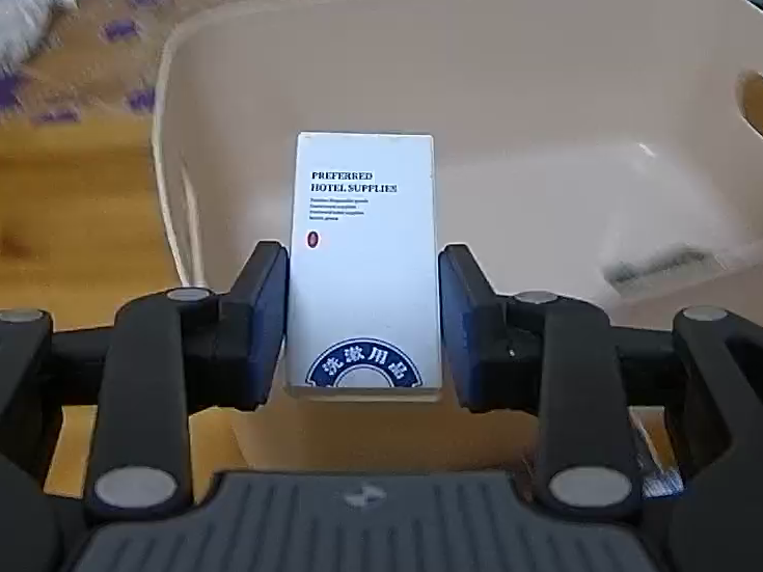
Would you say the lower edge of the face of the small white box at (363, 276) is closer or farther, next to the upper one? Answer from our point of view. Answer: closer
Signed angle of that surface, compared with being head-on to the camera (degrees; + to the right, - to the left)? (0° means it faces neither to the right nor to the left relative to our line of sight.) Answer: 0
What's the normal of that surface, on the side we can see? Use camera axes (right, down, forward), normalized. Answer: x=0.01, y=-0.42, z=-0.91
